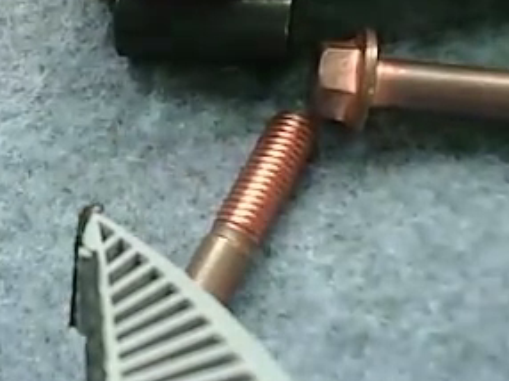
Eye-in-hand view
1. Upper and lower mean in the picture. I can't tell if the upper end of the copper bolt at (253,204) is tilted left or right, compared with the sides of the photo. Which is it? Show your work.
Ends: upper (303,113); lower (205,292)
Result: right
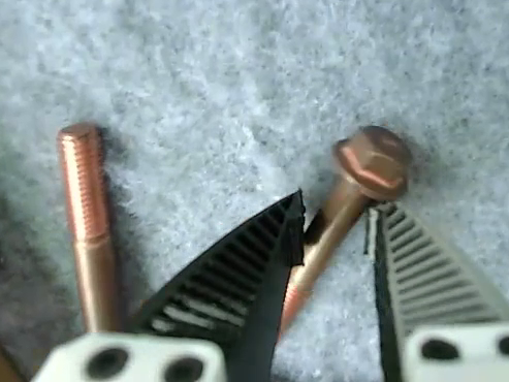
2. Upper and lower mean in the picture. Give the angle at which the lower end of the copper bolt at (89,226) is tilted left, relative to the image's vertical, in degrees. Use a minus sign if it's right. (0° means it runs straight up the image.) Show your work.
Ends: lower (103,333); upper (75,123)
Result: -8
